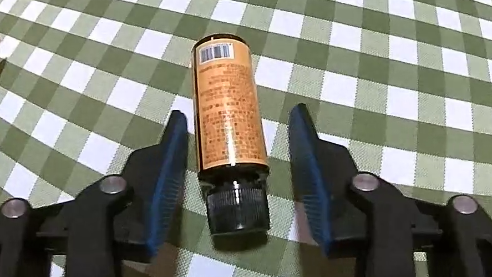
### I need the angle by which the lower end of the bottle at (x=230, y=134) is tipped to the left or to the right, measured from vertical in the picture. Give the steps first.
Ends: lower (x=239, y=233); upper (x=222, y=33)
Result: To the right by 5°

